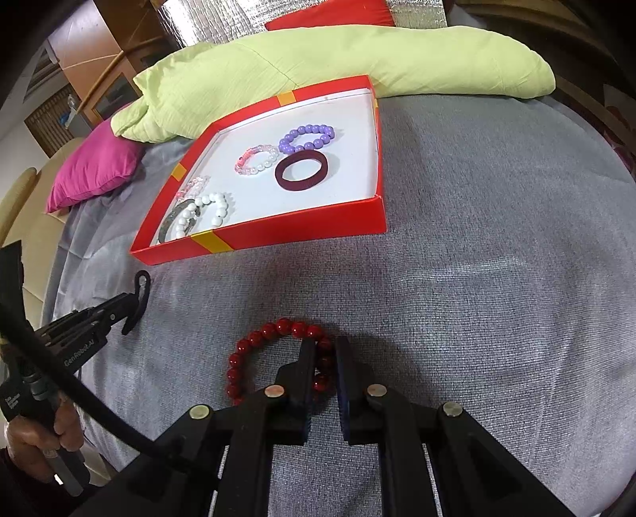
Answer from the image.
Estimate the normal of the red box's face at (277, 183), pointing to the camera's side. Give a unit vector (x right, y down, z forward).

(-0.31, -0.52, -0.79)

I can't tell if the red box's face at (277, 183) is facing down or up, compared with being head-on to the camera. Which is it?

up

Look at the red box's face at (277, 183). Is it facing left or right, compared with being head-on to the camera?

left

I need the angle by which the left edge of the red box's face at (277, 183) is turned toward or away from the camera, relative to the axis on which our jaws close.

18° away

